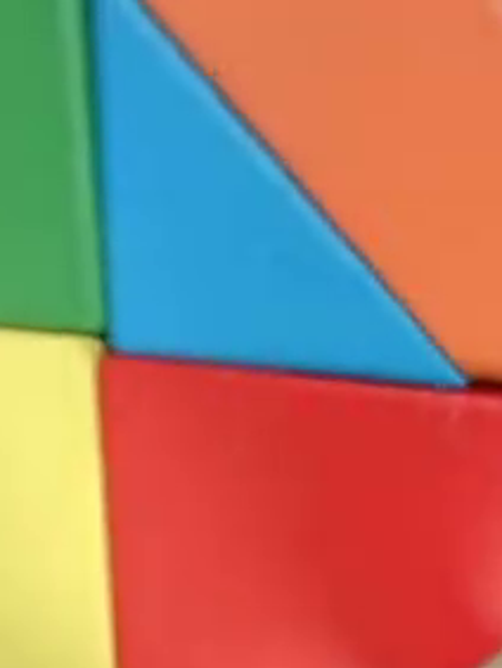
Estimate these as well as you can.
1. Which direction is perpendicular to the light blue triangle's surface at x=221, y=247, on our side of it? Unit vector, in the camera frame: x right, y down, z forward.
(-0.27, 0.14, -0.95)
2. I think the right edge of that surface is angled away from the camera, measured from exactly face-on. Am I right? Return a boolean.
false
